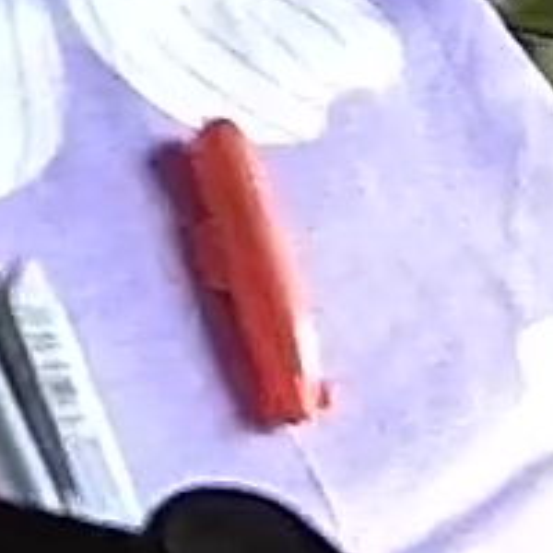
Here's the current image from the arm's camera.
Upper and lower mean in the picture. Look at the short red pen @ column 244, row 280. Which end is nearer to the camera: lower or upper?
the lower end
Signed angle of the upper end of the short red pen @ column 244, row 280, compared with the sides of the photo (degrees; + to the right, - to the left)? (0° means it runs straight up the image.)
-15
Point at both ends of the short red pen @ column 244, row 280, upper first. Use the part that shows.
column 200, row 125 and column 284, row 435
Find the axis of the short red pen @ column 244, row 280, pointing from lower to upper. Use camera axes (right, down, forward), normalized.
(-0.29, -0.89, 0.35)
